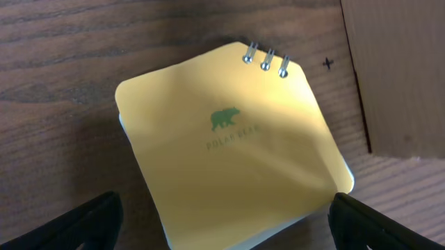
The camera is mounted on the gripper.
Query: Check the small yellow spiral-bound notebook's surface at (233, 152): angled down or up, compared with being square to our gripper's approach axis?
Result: Up
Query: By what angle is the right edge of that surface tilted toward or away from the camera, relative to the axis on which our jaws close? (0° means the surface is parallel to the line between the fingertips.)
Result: Away from the camera by 1 degree
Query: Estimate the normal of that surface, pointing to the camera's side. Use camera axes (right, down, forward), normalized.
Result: [0.02, -0.15, -0.99]
